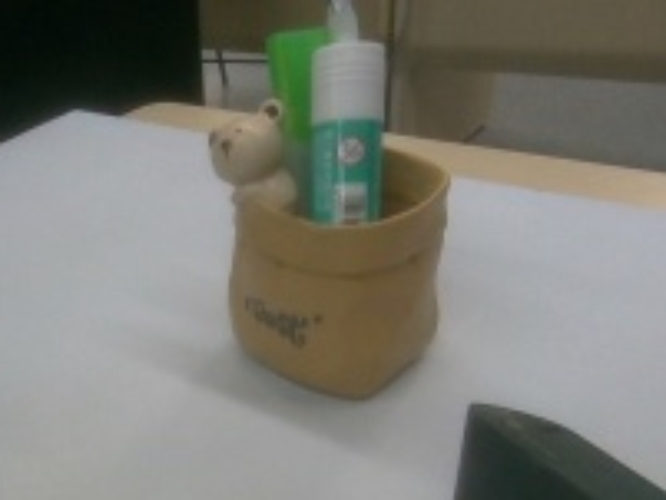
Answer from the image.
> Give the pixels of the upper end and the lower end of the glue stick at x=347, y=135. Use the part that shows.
x=348, y=40 and x=346, y=223
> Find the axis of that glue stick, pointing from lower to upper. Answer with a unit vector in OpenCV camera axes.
[-0.01, -1.00, 0.00]
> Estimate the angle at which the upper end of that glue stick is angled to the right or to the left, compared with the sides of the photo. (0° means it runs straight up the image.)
1° right.
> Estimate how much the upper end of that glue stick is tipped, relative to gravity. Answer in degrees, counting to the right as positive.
-1
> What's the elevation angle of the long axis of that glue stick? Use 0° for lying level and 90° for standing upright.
61°.
